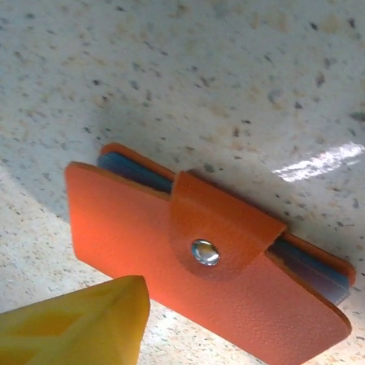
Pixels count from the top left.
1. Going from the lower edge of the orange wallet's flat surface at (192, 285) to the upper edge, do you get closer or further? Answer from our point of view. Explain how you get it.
Normal (right, down, forward): [-0.51, 0.57, -0.64]
Result: closer
